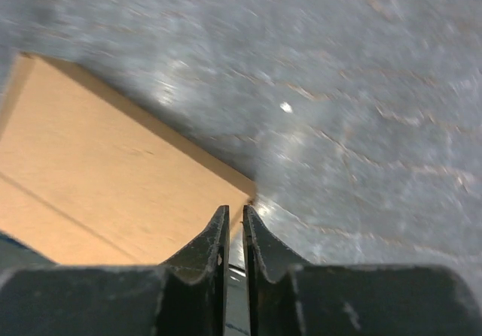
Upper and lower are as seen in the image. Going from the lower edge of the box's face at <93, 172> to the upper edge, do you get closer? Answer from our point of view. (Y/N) Y
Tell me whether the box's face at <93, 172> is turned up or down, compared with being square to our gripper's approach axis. up
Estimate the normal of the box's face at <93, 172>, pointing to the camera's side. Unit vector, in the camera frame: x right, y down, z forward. x=-0.06, y=0.21, z=-0.98
